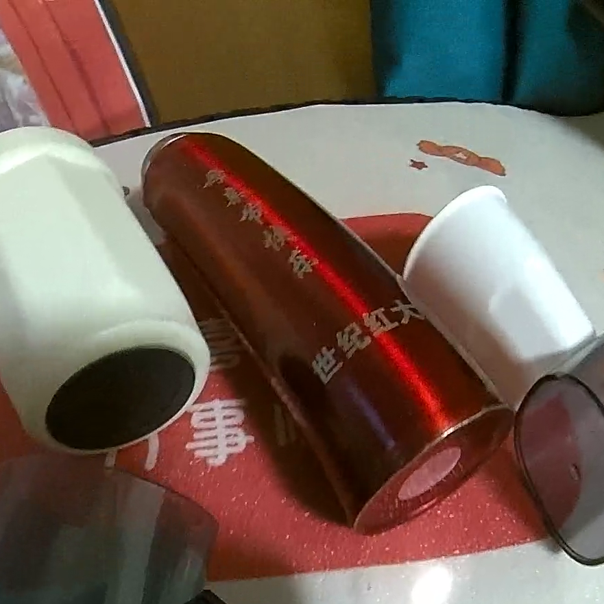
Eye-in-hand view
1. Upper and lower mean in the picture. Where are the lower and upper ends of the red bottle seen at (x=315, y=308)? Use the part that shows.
(x=442, y=498) and (x=158, y=142)
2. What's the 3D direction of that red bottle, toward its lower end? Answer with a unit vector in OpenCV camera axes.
[0.49, 0.61, -0.63]
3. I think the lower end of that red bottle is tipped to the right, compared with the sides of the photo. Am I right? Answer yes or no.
Yes.
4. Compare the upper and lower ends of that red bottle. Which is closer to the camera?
Lower.
